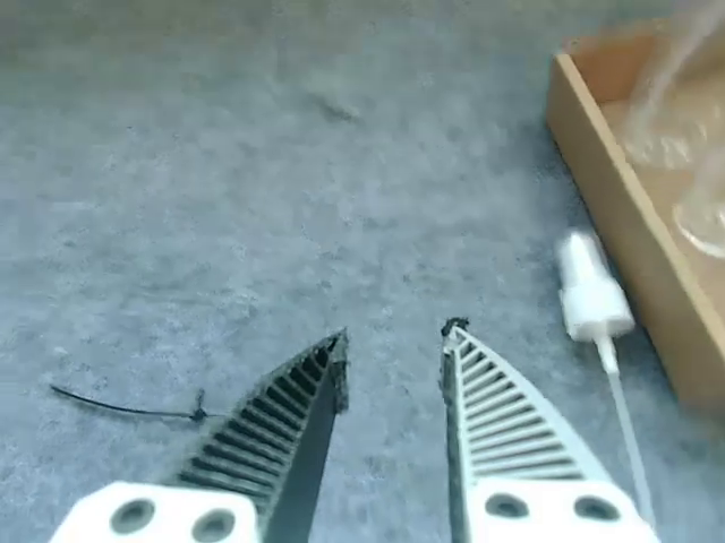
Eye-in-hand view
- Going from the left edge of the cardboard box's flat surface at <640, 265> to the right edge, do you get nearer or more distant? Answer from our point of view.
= nearer
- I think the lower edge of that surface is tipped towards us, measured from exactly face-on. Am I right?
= no
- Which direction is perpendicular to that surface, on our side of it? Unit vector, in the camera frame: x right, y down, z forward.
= x=-0.97, y=0.24, z=0.04
